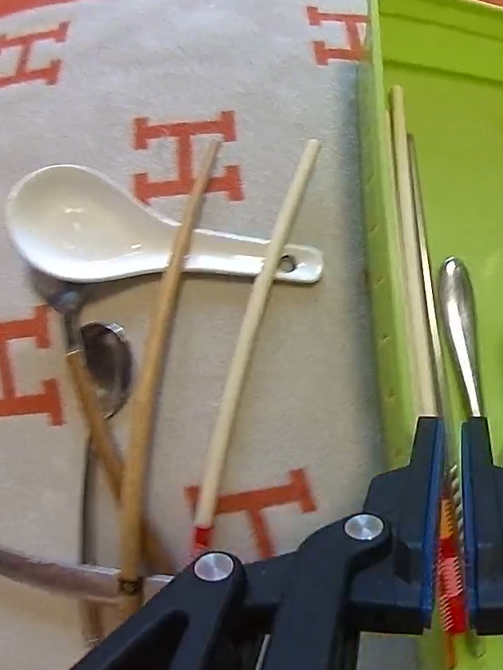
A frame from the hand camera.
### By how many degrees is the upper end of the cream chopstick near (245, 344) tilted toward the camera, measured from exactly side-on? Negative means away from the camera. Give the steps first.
Ends: upper (316, 140); lower (198, 553)
Axis, lower to upper (right, down, forward): [0.29, -0.94, 0.18]
Result: -11

